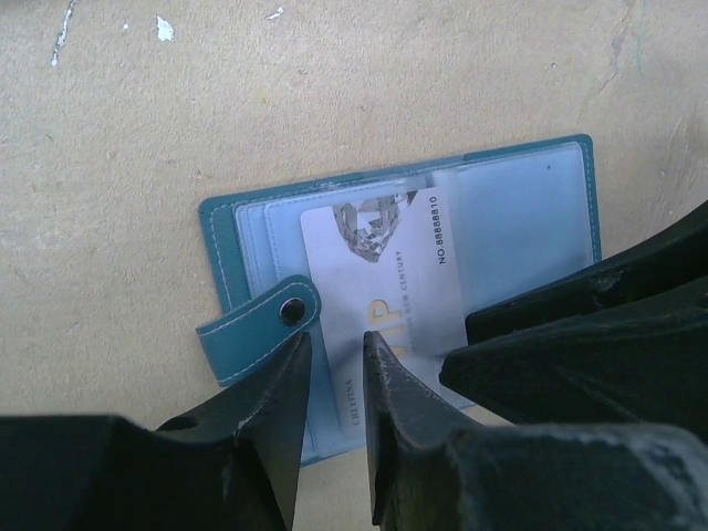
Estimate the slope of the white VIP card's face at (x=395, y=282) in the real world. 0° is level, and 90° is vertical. 3°
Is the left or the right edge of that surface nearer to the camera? the left edge
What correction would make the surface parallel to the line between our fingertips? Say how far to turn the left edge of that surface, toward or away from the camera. turn it 14° away from the camera
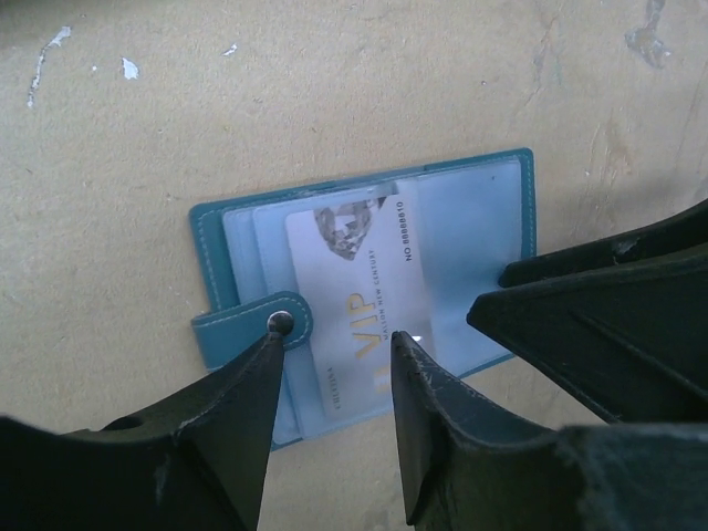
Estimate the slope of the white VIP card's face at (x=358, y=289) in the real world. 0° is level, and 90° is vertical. 1°
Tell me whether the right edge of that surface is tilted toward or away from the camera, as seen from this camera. away from the camera
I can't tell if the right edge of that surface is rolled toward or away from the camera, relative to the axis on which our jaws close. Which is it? away from the camera
